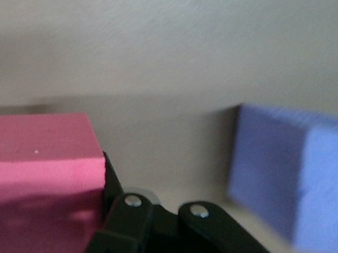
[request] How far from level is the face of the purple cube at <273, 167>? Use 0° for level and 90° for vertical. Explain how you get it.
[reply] Normal (right, down, forward): (-0.92, -0.07, -0.38)
Up: (0.32, 0.26, -0.91)
Result: 88°.
